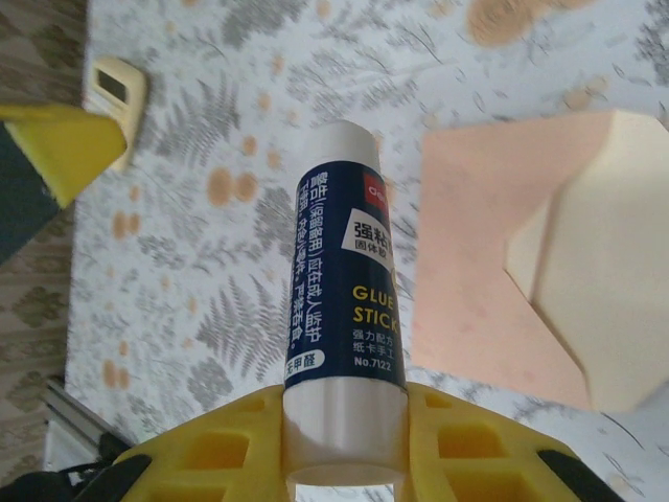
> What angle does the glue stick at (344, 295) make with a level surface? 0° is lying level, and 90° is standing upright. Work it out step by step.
Ends: upper (342, 121); lower (346, 485)
Axis, lower to upper (right, down, forward): x=0.00, y=-0.85, z=0.52
Up: x=-0.60, y=-0.03, z=-0.80
Result: 23 degrees.
